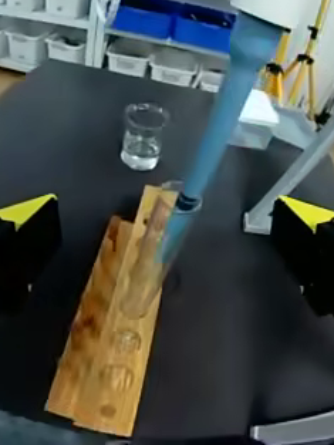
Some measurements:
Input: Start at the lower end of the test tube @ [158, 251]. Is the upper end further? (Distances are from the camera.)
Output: No.
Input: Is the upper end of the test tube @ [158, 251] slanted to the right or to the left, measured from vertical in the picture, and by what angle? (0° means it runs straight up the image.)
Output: Right by 20°.
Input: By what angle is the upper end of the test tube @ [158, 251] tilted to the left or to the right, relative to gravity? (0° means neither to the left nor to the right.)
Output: Right by 2°.
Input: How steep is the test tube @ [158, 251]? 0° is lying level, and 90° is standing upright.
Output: 84°.
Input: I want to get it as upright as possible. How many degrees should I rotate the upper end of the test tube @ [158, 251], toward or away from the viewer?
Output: Turn it toward the viewer by 5°.
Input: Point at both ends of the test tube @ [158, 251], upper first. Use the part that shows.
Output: [182, 183] and [132, 319]
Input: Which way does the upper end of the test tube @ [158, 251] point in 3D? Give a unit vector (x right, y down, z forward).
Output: x=0.23, y=-0.66, z=-0.71
